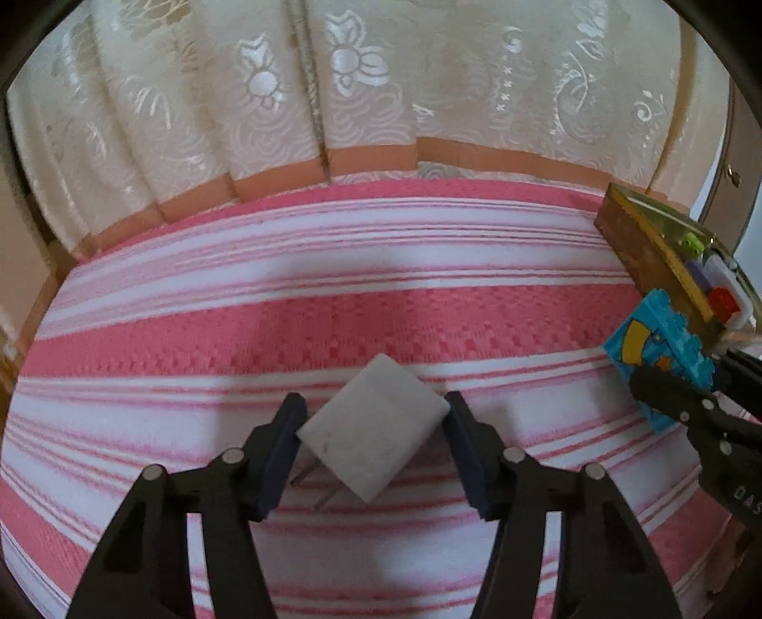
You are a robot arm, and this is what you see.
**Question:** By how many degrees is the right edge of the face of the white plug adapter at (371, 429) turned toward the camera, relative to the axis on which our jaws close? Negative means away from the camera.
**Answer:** 3

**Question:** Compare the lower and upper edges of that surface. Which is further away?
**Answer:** The upper edge

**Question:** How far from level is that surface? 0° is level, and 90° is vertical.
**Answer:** 3°

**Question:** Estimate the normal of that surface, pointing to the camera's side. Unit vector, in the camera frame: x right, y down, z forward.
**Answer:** [-0.02, -0.62, -0.78]

